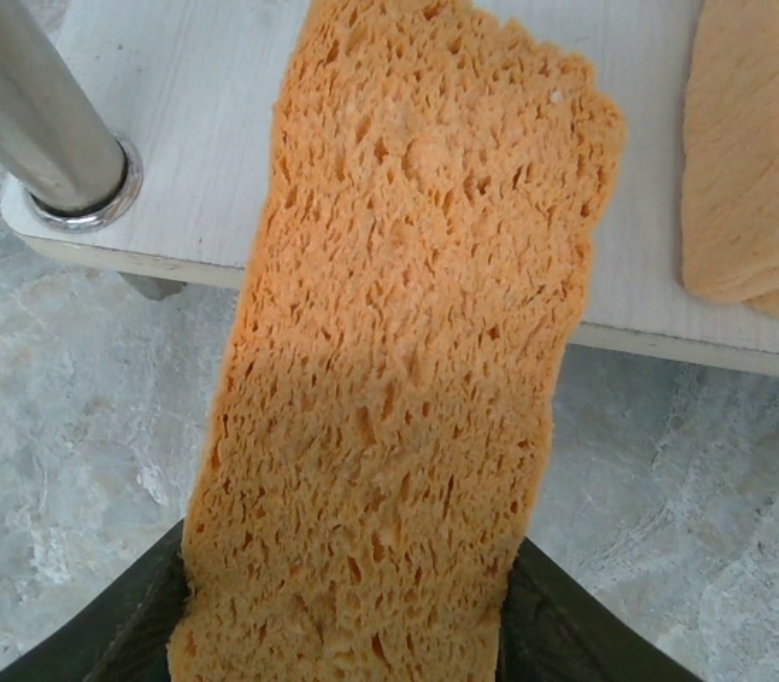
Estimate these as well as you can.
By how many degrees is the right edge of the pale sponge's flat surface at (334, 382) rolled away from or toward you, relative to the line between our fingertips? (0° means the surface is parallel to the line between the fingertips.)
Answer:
3° toward me
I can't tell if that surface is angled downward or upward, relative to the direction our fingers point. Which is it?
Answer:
Upward
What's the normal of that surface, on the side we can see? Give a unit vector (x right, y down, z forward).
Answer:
[0.04, -0.01, -1.00]
